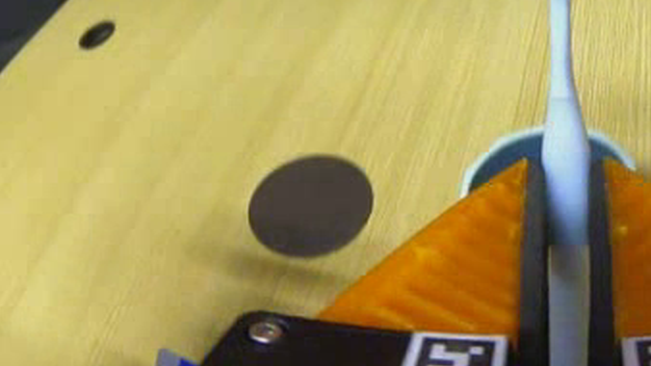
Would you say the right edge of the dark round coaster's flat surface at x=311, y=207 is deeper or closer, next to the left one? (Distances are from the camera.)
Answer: closer
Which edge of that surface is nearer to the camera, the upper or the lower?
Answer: the lower edge
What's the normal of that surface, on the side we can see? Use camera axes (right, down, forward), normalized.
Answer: x=-0.44, y=-0.48, z=-0.76
